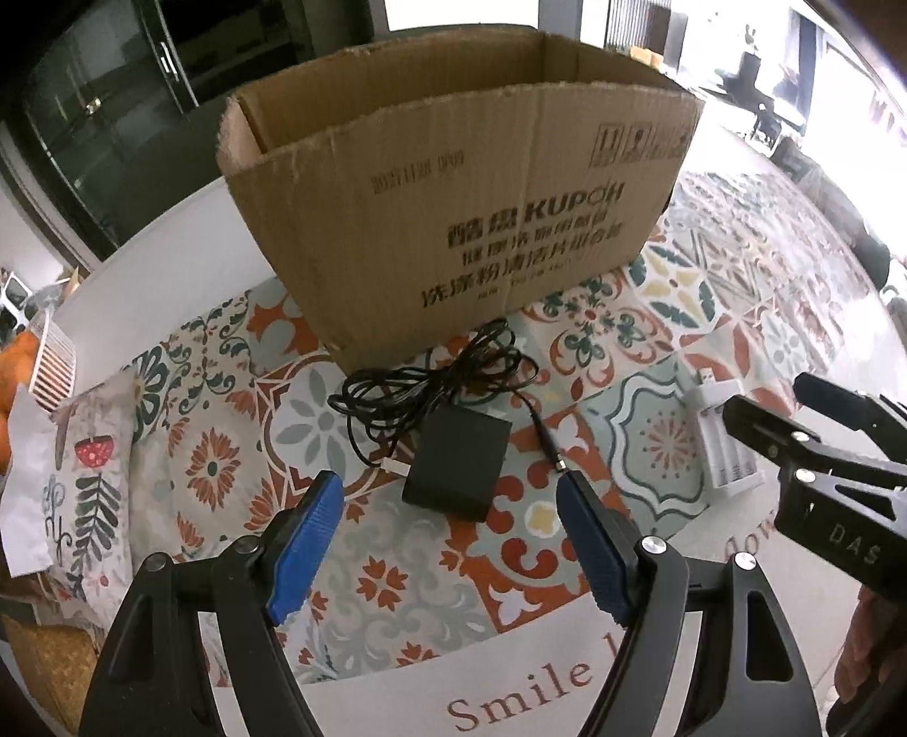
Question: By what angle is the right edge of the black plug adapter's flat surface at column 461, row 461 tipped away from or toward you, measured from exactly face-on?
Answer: 8° away from me

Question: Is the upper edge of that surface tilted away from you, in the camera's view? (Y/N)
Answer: Y

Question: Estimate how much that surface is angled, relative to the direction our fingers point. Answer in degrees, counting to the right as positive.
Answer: 6

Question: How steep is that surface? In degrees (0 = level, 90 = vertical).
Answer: 9°

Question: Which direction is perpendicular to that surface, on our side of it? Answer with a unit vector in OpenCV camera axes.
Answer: [0.11, -0.43, -0.90]

